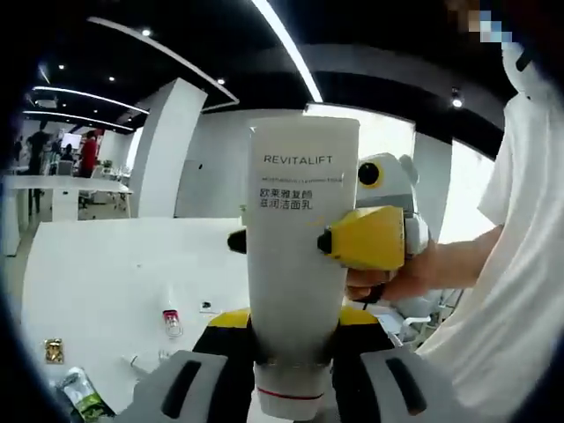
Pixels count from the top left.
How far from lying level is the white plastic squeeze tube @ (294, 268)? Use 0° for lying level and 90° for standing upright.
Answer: 78 degrees
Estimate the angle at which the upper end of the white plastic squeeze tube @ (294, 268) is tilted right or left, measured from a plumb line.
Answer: 12 degrees left
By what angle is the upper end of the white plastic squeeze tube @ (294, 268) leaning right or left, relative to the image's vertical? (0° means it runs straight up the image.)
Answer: 3 degrees right
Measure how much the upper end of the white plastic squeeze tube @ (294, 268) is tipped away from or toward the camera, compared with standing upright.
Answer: 3 degrees toward the camera
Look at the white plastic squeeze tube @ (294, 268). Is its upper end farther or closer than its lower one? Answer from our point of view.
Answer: Closer
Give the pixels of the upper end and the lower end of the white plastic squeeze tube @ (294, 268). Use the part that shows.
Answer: (301, 114) and (285, 419)
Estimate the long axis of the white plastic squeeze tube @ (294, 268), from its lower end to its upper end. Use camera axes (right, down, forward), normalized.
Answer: [0.04, -1.00, -0.07]
